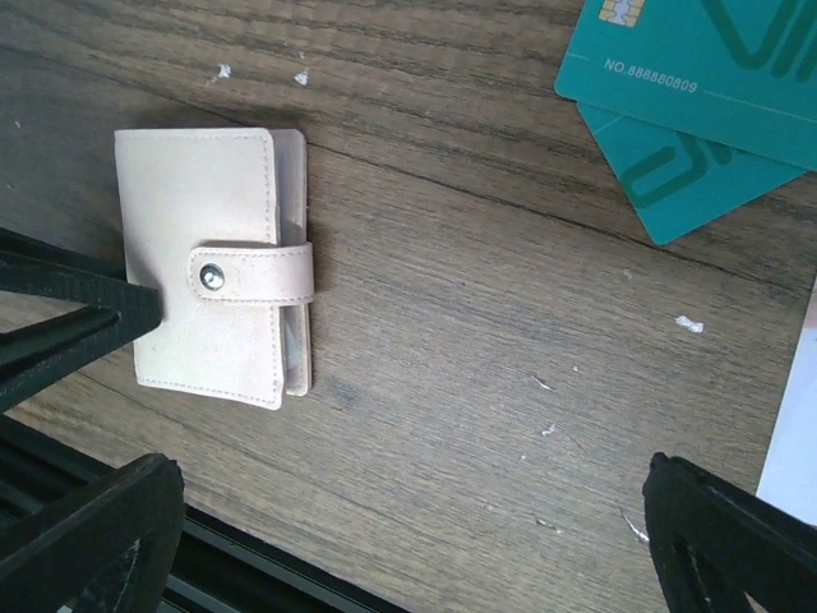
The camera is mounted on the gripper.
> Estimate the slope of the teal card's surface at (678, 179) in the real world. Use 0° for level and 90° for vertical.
1°
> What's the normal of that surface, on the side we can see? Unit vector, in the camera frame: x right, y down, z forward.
x=-0.30, y=0.21, z=-0.93
